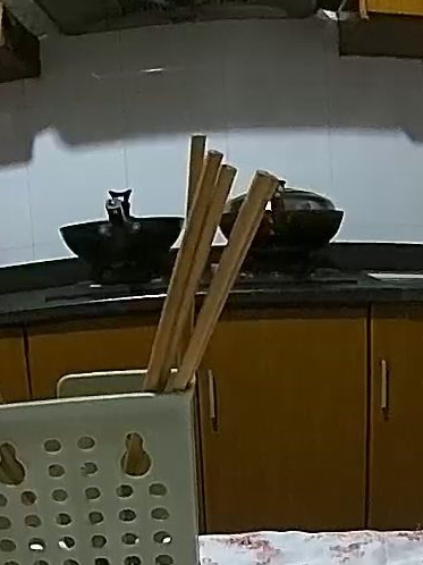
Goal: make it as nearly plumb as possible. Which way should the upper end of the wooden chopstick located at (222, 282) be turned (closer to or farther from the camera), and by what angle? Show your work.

Ends: upper (269, 173); lower (178, 394)
Axis, lower to upper (right, down, forward): (0.35, -0.89, -0.30)
Up: (-0.04, -1.00, -0.03)
Result: turn it farther from the camera by 17°

